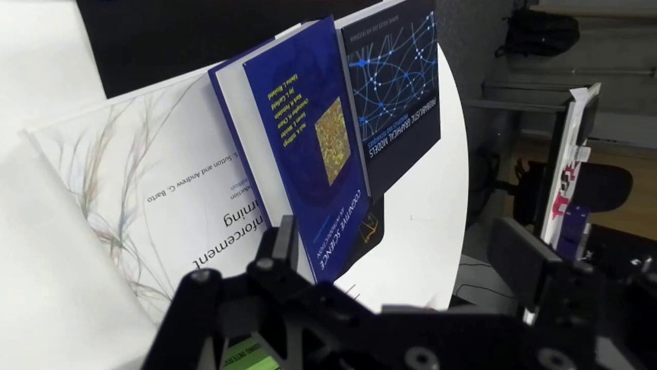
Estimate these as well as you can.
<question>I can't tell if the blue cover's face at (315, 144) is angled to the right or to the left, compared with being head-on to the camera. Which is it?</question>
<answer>Right.</answer>
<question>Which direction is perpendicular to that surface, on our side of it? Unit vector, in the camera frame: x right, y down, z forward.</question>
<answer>x=0.91, y=0.03, z=-0.41</answer>
